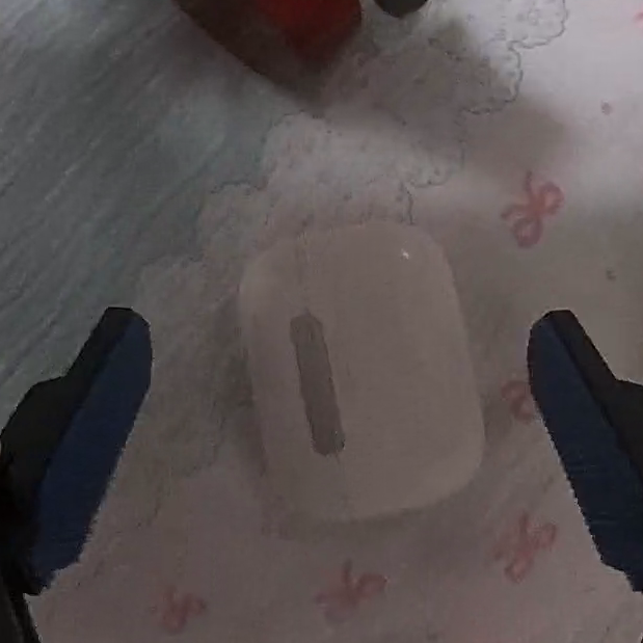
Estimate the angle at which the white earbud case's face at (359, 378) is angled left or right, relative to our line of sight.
3° right
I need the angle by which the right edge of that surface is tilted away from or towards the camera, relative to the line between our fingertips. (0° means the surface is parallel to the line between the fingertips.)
1° away from the camera
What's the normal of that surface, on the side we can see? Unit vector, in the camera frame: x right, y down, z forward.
(-0.01, 0.01, -1.00)
